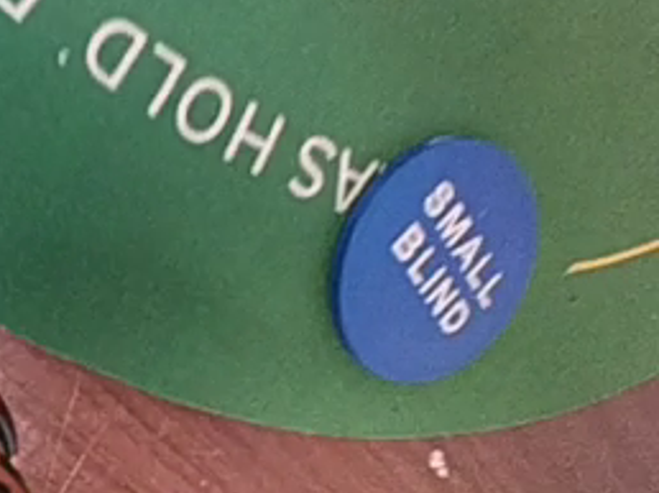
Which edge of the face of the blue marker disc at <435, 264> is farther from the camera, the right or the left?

right

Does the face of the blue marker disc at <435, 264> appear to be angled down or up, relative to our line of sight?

down

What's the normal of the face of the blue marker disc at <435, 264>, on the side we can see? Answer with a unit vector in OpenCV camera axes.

[0.48, 0.29, -0.83]

